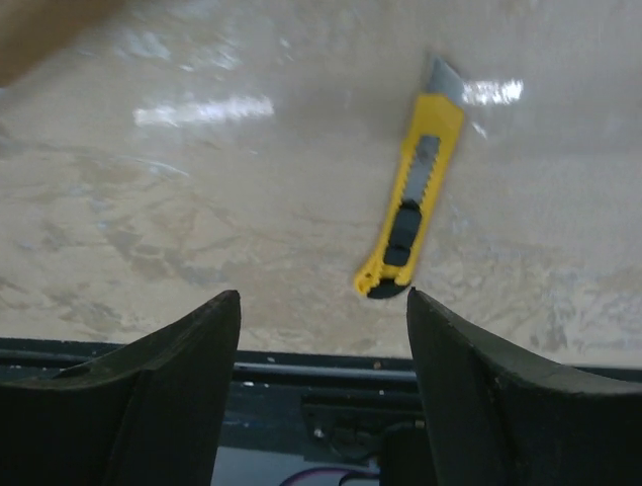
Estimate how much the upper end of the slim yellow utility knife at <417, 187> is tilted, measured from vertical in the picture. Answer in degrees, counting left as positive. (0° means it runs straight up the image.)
-16
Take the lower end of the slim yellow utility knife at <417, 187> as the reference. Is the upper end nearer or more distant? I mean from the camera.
nearer
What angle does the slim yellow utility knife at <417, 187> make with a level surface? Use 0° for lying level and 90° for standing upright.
3 deg
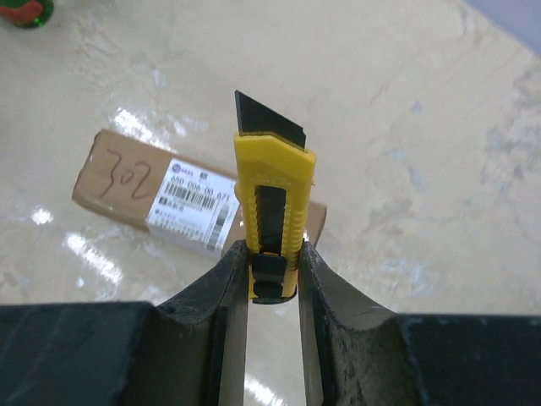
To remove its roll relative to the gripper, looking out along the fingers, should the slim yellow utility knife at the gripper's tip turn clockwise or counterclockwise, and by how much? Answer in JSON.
{"turn": "clockwise", "degrees": 1}
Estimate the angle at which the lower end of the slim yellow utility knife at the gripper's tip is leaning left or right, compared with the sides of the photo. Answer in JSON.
{"direction": "right", "degrees": 2}
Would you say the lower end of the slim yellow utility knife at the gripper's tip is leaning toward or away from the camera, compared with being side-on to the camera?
away
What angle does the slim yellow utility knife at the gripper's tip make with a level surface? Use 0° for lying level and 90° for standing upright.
58 deg
